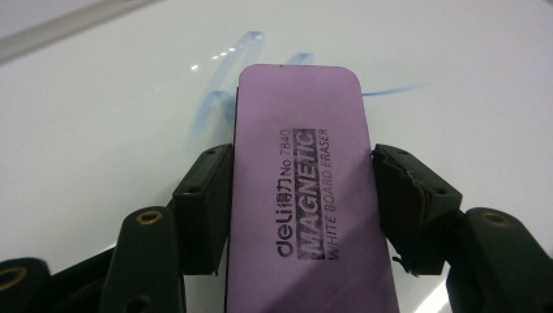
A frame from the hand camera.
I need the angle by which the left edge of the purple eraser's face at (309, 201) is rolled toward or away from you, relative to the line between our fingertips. 2° toward
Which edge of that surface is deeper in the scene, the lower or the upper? upper
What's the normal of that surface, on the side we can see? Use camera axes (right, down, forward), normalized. x=0.04, y=-0.42, z=-0.90
